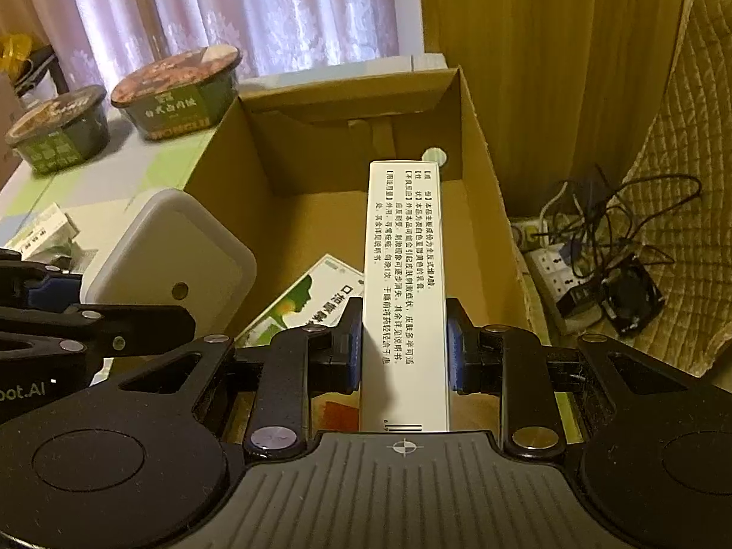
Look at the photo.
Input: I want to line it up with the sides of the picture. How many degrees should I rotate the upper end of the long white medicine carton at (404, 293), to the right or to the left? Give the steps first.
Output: Ends: upper (404, 154); lower (404, 432)
Result: 0°.
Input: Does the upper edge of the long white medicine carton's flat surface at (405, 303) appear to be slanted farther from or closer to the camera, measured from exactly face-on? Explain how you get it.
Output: Normal (right, down, forward): x=-0.09, y=-0.43, z=-0.90
Result: Farther from the camera.
